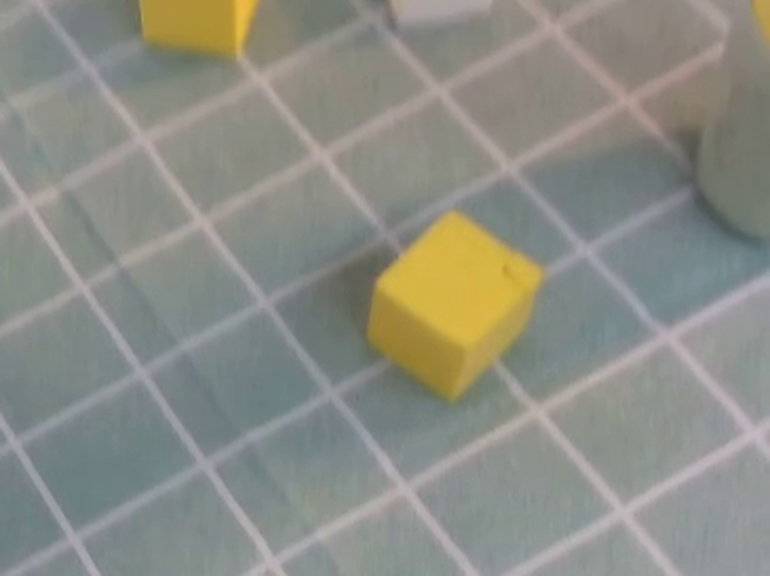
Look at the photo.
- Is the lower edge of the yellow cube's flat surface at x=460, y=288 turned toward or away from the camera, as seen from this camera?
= toward the camera
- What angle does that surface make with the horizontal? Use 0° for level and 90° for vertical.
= 1°
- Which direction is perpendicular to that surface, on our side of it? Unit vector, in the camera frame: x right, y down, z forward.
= [0.05, -0.53, -0.85]
